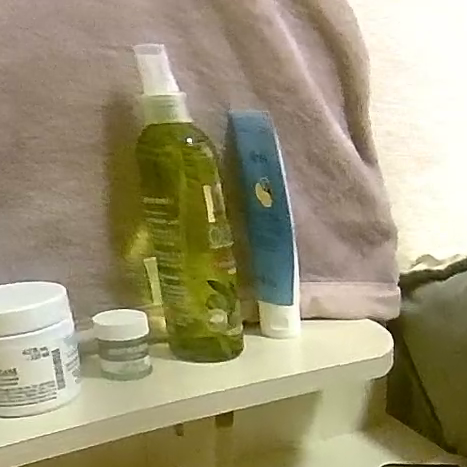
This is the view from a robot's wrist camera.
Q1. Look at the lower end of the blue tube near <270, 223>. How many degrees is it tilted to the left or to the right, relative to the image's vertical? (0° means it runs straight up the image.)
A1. to the right by 8°

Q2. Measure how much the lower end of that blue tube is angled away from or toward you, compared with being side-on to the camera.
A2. away from me by 3°

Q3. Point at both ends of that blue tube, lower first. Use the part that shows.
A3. <282, 338> and <250, 111>

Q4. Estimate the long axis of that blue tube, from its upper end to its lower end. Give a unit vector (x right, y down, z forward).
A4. (0.07, 1.00, 0.07)

